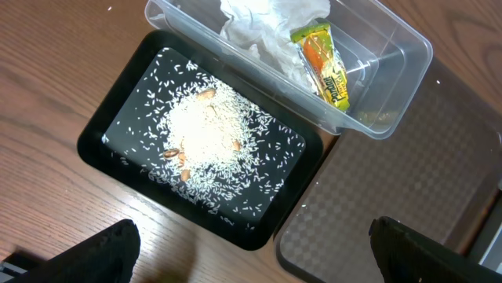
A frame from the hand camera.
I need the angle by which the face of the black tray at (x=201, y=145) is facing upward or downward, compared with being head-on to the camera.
5° downward
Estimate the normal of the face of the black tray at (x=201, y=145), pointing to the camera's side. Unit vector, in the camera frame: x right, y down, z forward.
(0.17, 0.07, -0.98)
